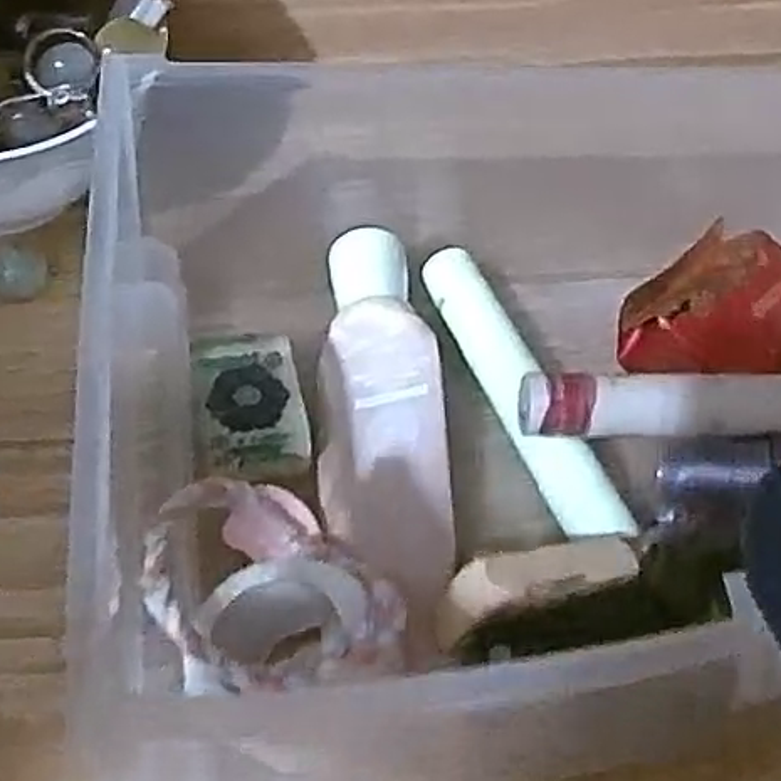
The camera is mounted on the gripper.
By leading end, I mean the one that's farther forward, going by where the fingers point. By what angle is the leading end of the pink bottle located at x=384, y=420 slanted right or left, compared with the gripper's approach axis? left by 4°
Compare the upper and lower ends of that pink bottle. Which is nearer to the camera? the lower end
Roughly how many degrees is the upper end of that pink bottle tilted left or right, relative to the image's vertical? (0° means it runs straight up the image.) left by 6°
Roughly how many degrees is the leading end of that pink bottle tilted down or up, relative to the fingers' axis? up by 29°
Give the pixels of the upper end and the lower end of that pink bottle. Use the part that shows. x=363, y=227 and x=404, y=613
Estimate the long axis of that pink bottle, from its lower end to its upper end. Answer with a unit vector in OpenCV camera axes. [-0.09, -0.82, 0.56]
